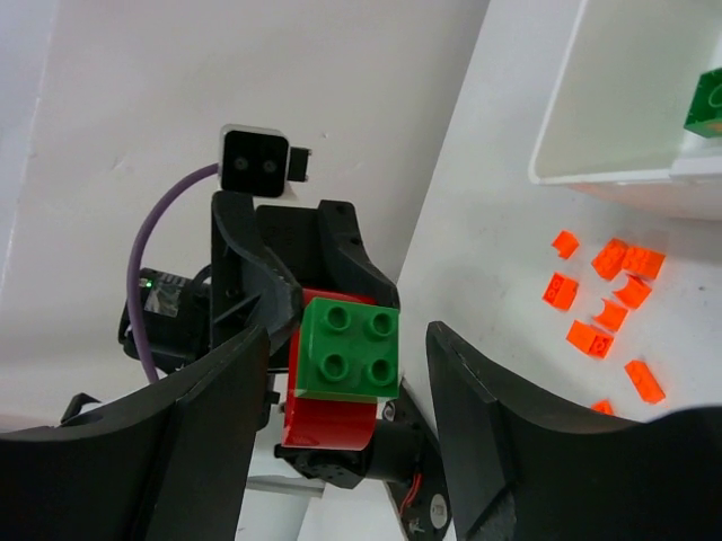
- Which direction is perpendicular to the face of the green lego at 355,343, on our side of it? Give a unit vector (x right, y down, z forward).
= x=0.21, y=-0.24, z=-0.95
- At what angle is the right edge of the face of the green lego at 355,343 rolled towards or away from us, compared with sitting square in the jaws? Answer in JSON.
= {"direction": "away", "degrees": 13}
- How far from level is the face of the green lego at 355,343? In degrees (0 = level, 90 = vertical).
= 84°
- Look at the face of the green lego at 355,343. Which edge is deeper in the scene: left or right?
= the right edge
